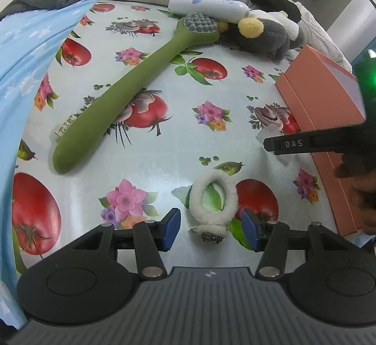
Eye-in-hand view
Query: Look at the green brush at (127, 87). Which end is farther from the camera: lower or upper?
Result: the upper end
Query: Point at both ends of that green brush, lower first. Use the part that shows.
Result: (59, 173) and (213, 18)
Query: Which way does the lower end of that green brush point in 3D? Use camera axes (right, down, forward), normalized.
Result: (-0.34, 0.80, -0.49)
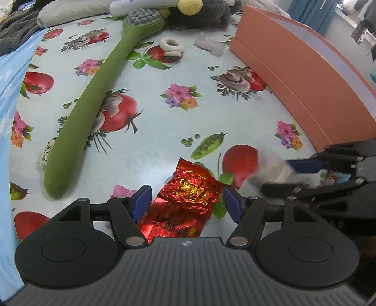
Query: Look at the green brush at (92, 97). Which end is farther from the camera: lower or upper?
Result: the upper end
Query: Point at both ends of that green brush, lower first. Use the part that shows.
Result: (54, 198) and (154, 9)
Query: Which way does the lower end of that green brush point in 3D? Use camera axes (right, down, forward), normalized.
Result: (-0.06, 0.88, -0.48)
